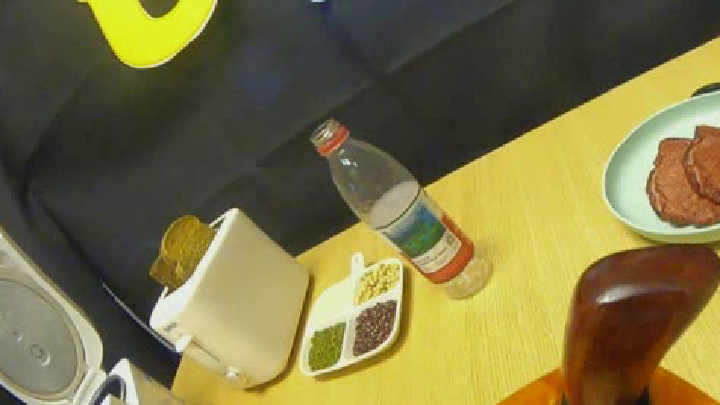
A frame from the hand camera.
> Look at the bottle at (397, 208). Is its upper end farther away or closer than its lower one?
Closer
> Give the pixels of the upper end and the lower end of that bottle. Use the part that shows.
(320, 124) and (480, 288)
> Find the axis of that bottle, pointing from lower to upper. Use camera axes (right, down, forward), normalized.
x=-0.66, y=-0.73, z=-0.17
